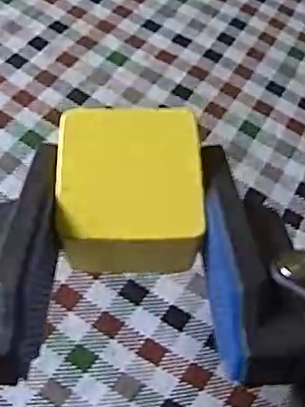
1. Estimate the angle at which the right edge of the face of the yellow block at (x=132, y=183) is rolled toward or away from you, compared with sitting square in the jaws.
toward by 2 degrees
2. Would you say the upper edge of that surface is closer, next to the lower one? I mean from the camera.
no
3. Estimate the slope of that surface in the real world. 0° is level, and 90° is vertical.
10 degrees
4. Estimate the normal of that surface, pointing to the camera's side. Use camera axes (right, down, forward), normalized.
(0.03, -0.38, -0.93)
